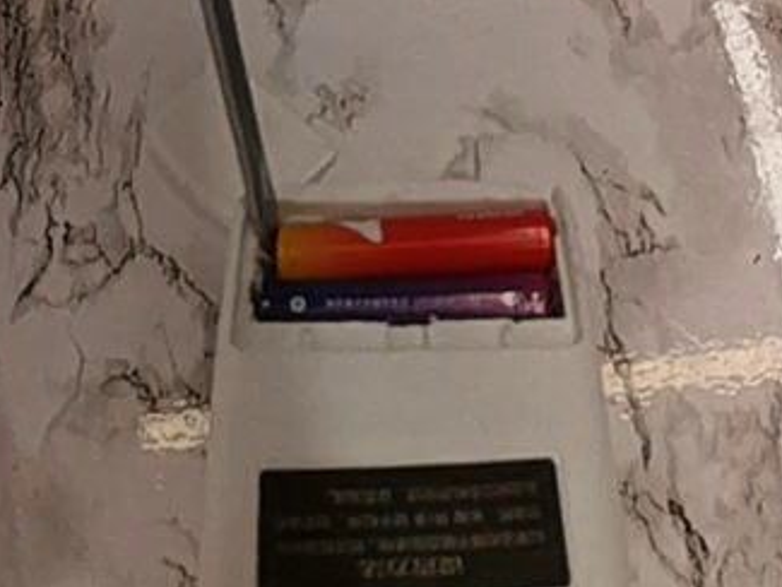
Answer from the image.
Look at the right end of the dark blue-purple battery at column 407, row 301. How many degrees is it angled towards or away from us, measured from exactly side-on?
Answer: 4 degrees away from us
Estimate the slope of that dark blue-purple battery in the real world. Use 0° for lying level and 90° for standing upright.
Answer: 15 degrees
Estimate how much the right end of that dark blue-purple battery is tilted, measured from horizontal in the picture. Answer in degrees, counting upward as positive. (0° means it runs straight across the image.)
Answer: 2
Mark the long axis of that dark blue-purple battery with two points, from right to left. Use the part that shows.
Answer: column 559, row 295 and column 255, row 305
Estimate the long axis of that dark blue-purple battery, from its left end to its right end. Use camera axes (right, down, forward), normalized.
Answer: [1.00, -0.03, 0.04]
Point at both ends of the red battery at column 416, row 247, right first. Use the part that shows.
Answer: column 555, row 241 and column 277, row 253
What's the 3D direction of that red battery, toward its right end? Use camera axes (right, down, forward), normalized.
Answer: [1.00, -0.04, 0.01]
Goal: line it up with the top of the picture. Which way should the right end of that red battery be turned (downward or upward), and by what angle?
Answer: turn it 3 degrees downward
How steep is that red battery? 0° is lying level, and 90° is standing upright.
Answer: 13 degrees
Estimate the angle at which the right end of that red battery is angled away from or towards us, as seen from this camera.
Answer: 2 degrees away from us
